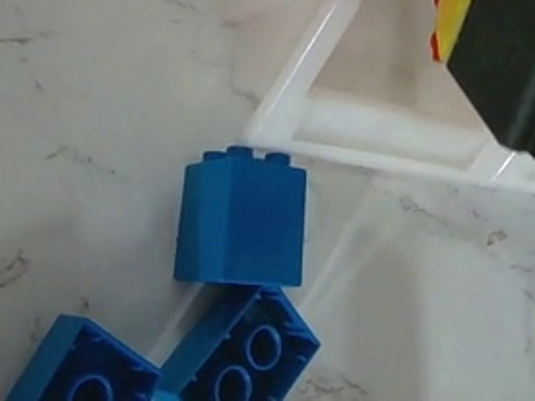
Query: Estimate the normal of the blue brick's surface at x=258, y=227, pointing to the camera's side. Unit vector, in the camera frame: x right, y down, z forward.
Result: x=0.55, y=-0.06, z=-0.83
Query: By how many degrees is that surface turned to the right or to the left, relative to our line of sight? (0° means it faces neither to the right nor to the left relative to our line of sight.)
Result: 33° right
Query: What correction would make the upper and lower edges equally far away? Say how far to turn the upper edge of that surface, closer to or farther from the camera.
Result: Turn it 2° closer to the camera
